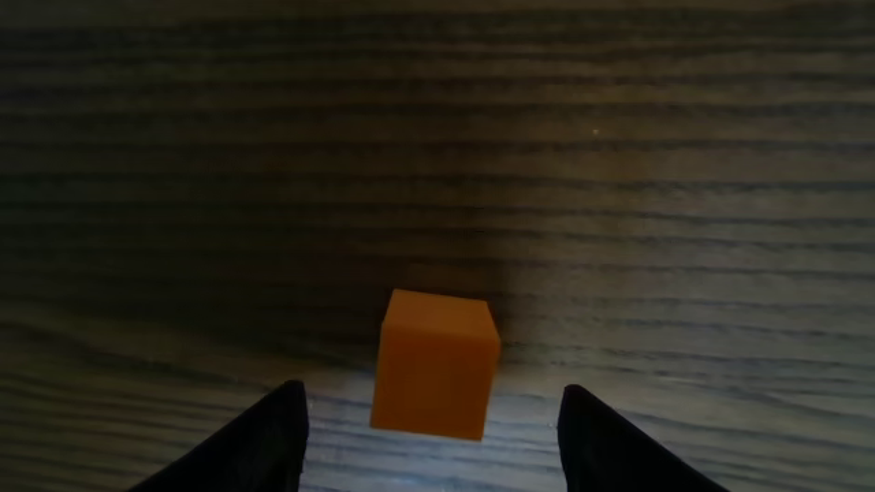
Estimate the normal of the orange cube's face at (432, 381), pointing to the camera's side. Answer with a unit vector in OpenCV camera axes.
(0.02, 0.13, -0.99)
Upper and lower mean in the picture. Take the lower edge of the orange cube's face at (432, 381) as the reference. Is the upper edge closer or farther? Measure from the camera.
Closer
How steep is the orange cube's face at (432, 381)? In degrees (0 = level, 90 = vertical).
4 deg
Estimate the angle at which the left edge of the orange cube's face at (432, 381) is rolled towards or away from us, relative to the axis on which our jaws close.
4 deg towards us
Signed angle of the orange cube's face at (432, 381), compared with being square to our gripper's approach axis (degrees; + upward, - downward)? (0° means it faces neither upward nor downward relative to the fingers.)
19
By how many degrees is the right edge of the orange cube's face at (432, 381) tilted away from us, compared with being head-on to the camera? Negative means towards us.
1
